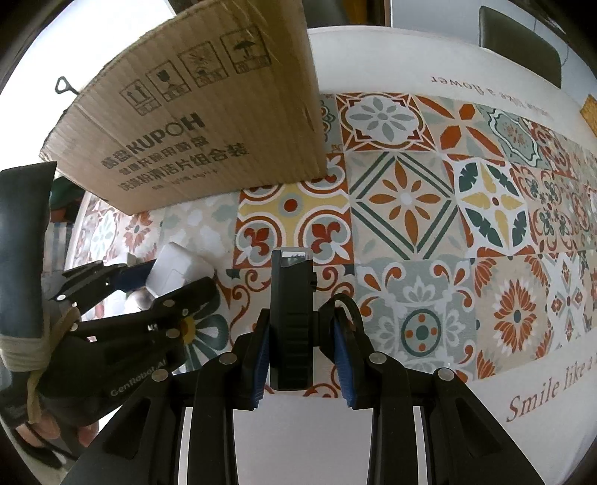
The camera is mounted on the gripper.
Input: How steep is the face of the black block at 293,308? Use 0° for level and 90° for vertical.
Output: 14°
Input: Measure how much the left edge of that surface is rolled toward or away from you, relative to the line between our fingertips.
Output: 3° toward me
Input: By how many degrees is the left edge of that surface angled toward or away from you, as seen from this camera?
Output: 1° toward me
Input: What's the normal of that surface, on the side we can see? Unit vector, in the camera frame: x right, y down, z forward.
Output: x=0.03, y=-0.30, z=-0.95
